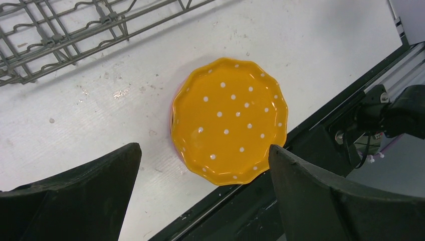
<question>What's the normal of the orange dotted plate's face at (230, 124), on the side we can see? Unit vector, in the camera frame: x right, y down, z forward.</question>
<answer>x=0.33, y=0.04, z=-0.94</answer>
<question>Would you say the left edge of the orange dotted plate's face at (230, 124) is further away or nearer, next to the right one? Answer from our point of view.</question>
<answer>Nearer</answer>
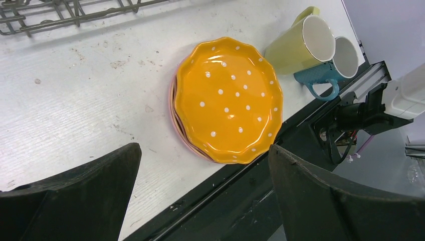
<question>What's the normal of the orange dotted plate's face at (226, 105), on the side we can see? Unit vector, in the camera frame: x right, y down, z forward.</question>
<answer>x=0.46, y=-0.09, z=-0.88</answer>
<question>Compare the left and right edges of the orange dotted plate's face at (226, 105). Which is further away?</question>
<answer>Right</answer>
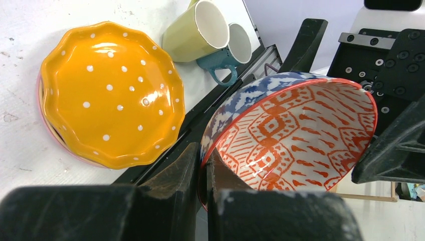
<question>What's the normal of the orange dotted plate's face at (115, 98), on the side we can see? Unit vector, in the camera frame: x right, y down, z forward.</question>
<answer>x=0.73, y=-0.09, z=-0.67</answer>
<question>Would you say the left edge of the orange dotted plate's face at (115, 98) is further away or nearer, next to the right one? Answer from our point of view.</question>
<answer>Nearer</answer>
